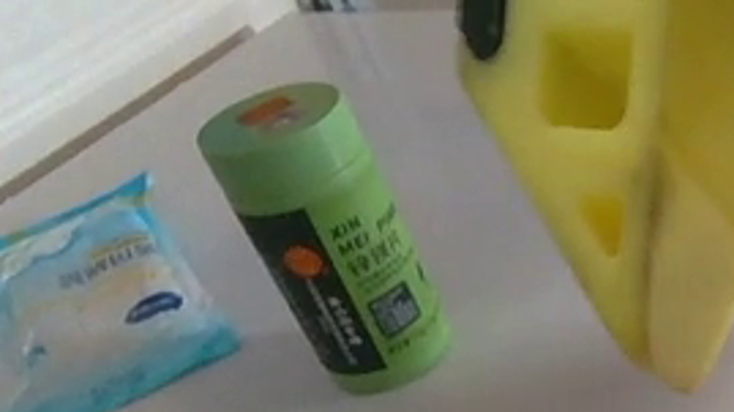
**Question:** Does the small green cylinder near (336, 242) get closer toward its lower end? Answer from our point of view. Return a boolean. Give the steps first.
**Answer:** Ends: lower (404, 383); upper (263, 91)
Axis, upper to lower (right, down, forward): (0.34, 0.84, 0.41)
Result: False

